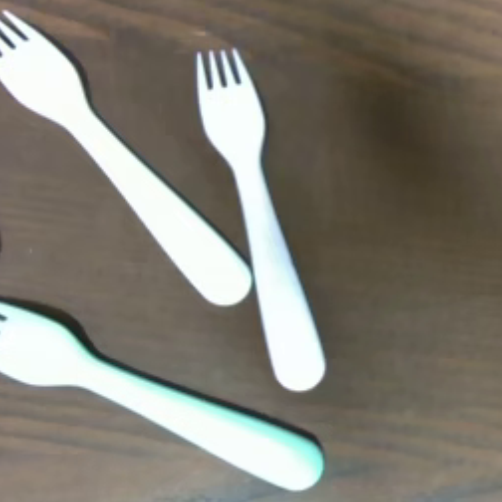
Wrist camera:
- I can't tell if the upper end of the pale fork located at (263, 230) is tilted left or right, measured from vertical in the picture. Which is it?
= Left
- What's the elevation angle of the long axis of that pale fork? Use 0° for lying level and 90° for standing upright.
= 0°
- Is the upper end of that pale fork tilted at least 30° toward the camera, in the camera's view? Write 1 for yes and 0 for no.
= 0
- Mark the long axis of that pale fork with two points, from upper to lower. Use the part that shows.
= (215, 51) and (306, 390)
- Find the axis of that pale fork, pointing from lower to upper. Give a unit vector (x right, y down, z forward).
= (-0.22, -0.93, 0.28)
